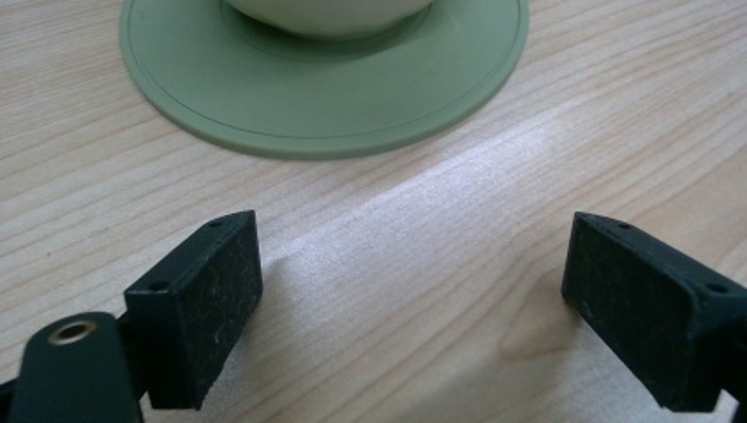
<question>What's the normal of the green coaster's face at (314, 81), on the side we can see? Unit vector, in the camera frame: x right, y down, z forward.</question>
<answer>x=0.00, y=-0.45, z=-0.89</answer>
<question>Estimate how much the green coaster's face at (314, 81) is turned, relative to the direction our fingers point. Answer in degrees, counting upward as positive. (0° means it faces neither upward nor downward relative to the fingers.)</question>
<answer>45</answer>
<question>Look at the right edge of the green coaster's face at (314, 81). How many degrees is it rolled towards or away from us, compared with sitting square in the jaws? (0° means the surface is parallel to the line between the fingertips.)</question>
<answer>0 degrees</answer>
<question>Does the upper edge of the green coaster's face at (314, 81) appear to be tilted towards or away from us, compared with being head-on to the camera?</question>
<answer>away</answer>
